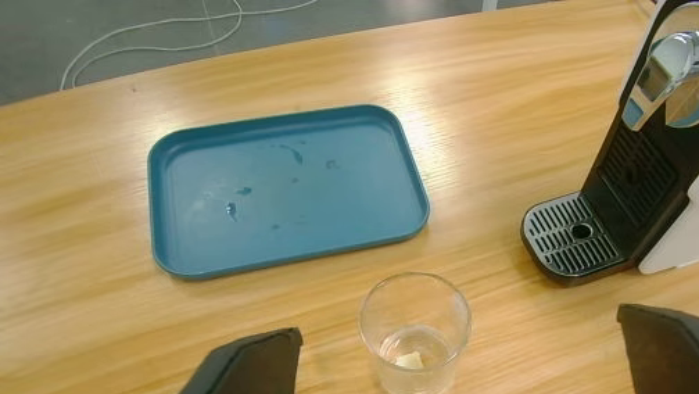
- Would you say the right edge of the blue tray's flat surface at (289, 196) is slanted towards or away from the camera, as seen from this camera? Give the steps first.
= Normal (right, down, forward): (-0.11, -0.67, -0.73)
Result: Towards the camera.
